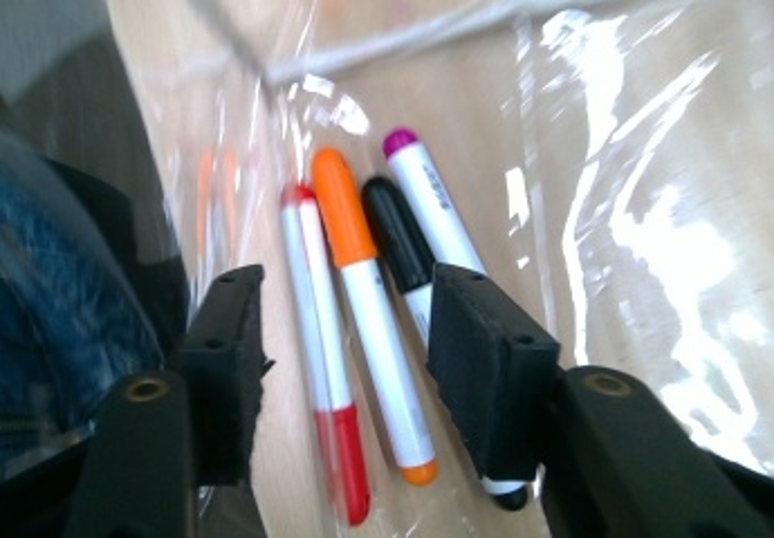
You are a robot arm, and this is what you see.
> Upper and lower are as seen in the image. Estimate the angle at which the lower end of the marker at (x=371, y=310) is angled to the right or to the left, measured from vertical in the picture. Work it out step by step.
Ends: lower (x=423, y=485); upper (x=323, y=149)
Result: 17° right
